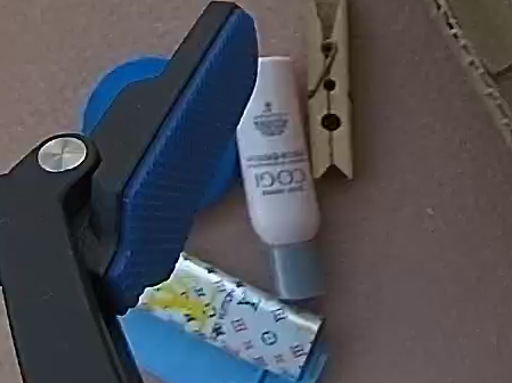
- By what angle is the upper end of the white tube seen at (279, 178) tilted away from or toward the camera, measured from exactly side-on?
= 7° toward.
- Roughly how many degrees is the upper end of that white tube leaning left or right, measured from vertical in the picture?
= 7° left.
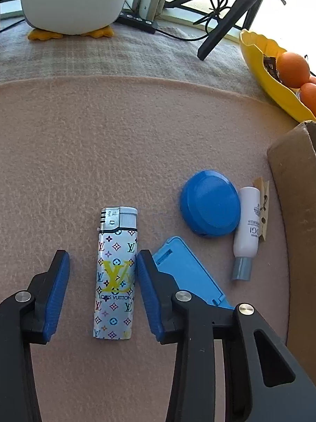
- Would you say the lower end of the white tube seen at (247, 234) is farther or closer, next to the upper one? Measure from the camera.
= Closer.
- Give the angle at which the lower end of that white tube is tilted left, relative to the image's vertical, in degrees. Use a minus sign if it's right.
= 8
